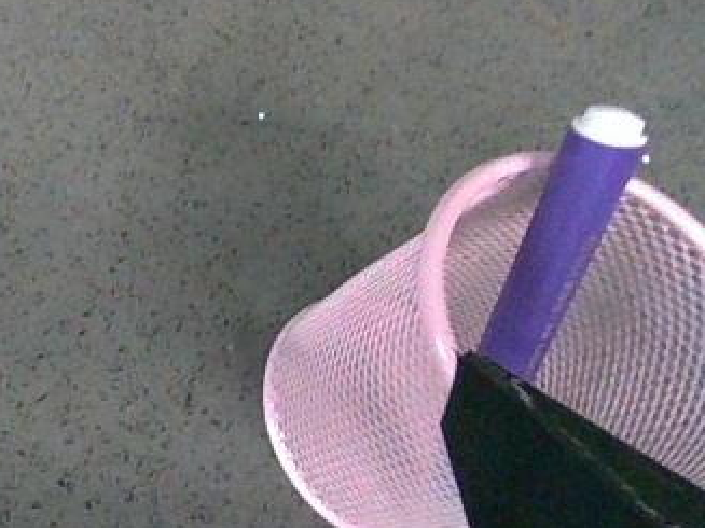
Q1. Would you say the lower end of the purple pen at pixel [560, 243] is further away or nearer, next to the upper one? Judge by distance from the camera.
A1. Further away.

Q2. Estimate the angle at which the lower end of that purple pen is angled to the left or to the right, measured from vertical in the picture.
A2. 24 degrees to the left.

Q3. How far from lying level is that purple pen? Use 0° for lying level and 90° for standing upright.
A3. 56 degrees.

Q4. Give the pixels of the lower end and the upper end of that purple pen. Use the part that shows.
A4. [503, 371] and [620, 108]

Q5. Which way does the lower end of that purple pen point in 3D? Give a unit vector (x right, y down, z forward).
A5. (-0.27, 0.86, 0.44)

